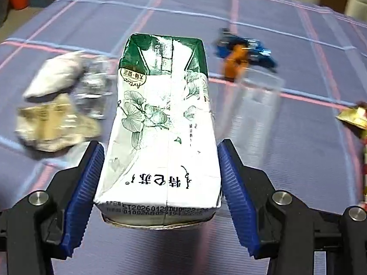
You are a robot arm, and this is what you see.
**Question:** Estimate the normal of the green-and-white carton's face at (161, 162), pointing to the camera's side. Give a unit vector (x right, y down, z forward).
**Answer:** [0.10, -0.61, -0.79]

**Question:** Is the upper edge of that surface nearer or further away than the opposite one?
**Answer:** further away

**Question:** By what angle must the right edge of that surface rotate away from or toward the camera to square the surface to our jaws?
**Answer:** turn it 2 degrees toward the camera

